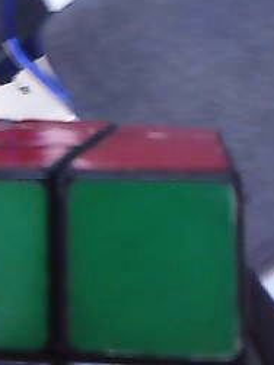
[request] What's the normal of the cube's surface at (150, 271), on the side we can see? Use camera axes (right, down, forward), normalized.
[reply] [-0.04, 0.21, -0.98]
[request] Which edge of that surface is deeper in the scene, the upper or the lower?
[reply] Lower.
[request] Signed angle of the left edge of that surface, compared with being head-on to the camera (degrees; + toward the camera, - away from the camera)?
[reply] -2
